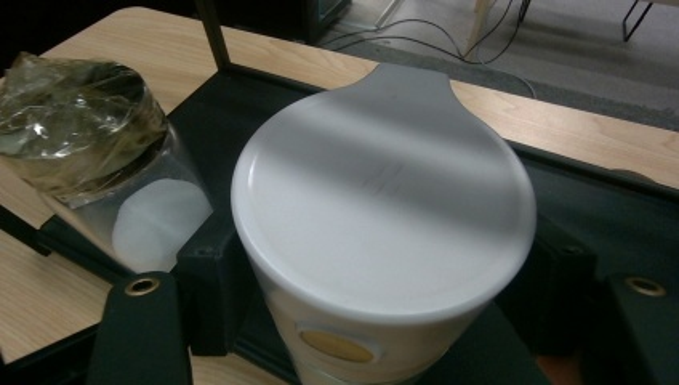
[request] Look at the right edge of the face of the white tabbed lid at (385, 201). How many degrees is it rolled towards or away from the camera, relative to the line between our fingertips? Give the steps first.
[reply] Normal (right, down, forward): (-0.04, -0.60, -0.80)
Line between the fingertips: (1.00, 0.01, 0.01)
Result: towards the camera by 3°
